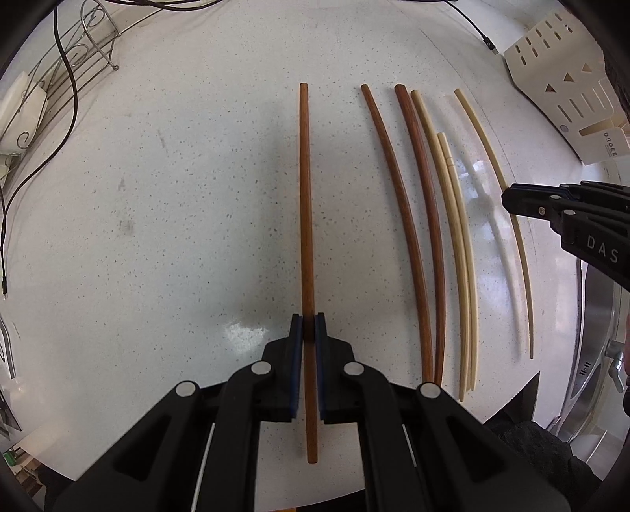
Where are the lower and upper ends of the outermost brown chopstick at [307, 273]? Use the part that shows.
[312, 463] and [303, 82]
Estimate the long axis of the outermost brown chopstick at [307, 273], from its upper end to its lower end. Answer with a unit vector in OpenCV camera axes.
x=0.02, y=1.00, z=-0.05
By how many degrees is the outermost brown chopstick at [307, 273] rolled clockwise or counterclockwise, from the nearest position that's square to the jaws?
2 degrees counterclockwise
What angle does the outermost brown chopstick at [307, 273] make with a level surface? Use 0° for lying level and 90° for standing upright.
3 degrees
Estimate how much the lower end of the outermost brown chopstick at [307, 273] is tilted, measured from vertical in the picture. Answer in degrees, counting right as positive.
1
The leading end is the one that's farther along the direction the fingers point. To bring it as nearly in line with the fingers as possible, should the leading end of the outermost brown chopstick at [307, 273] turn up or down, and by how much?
turn it 74 degrees down
